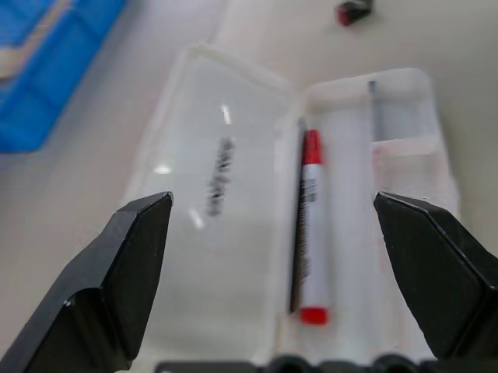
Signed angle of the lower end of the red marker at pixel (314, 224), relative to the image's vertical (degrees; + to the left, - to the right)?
-1
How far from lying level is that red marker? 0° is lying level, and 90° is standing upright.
1 deg
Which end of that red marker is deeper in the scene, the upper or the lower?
The upper end
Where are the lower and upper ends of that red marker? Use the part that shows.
(315, 324) and (313, 130)
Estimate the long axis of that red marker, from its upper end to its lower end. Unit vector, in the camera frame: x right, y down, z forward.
x=-0.09, y=0.88, z=-0.46
